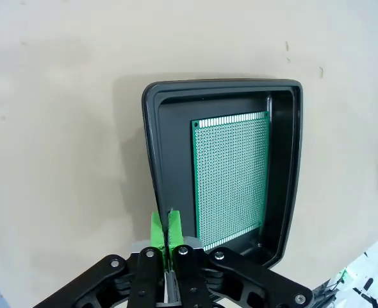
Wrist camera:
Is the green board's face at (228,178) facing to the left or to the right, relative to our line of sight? right
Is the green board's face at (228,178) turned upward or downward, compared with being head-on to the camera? down
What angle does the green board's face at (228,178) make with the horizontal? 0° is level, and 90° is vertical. 4 degrees
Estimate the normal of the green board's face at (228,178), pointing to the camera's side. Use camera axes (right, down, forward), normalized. [0.41, 0.26, -0.87]
